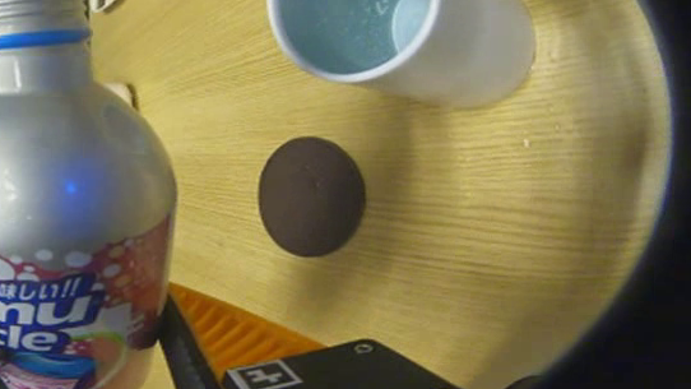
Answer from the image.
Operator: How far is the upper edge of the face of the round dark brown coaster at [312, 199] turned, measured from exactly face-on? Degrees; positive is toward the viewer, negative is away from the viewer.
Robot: 8
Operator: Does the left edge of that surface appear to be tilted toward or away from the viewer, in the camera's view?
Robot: Away from the viewer.
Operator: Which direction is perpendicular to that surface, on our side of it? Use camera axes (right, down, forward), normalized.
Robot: x=-0.60, y=0.10, z=-0.80
